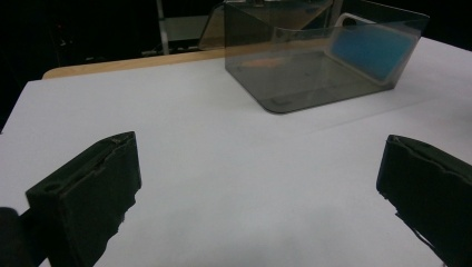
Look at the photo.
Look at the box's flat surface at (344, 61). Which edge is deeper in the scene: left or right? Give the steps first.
Normal (right, down, forward): [0.39, 0.58, -0.72]
Result: The right edge.
